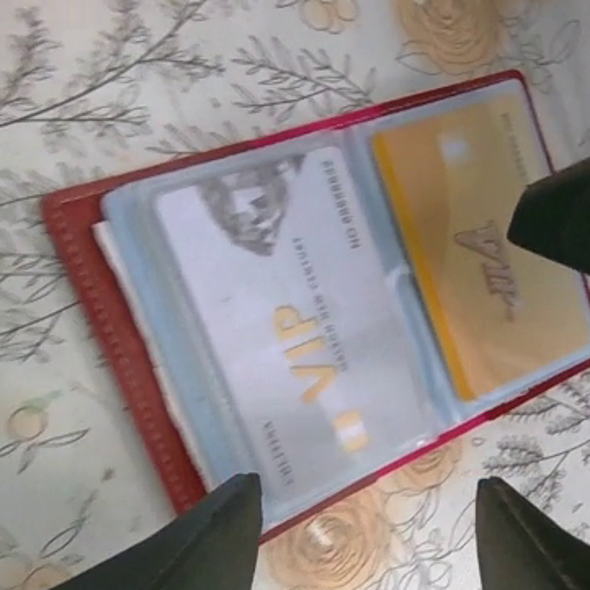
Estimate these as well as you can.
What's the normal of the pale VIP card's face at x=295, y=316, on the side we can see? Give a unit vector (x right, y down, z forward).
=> (0.35, -0.10, -0.93)
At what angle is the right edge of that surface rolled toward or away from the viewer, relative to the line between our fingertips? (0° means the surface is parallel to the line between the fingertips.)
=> away by 27 degrees
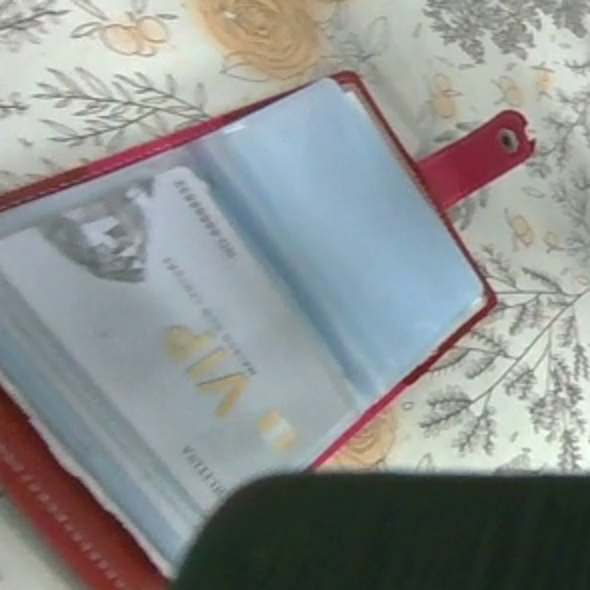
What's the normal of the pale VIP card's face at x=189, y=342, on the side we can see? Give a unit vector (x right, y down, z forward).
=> (0.60, -0.26, -0.76)
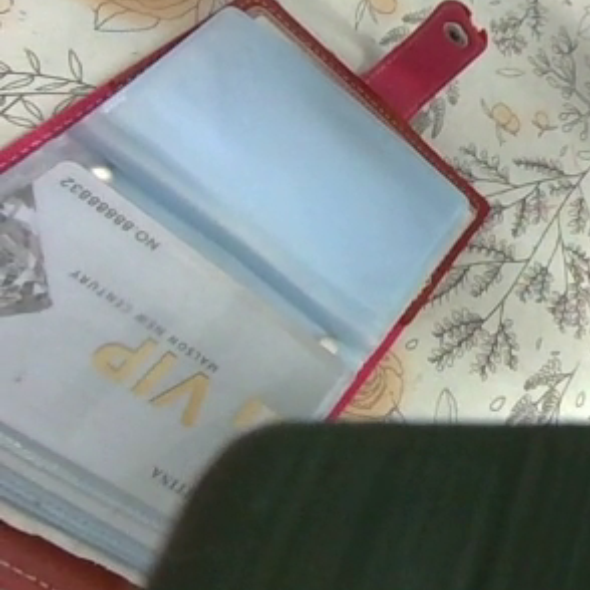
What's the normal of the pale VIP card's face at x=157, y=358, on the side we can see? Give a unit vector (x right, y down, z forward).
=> (0.47, -0.26, -0.84)
